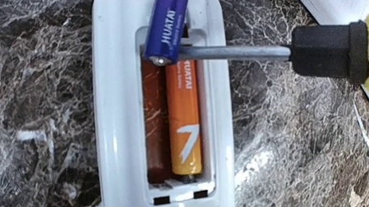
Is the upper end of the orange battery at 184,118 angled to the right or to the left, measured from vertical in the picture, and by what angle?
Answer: To the left by 3 degrees
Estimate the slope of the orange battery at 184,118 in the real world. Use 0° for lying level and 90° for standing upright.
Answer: 2 degrees
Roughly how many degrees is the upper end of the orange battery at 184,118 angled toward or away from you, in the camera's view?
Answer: 0 degrees
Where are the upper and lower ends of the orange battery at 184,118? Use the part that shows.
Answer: 181,60 and 187,176
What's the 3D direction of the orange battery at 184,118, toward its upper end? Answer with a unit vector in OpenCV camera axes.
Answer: (-0.05, -1.00, 0.05)
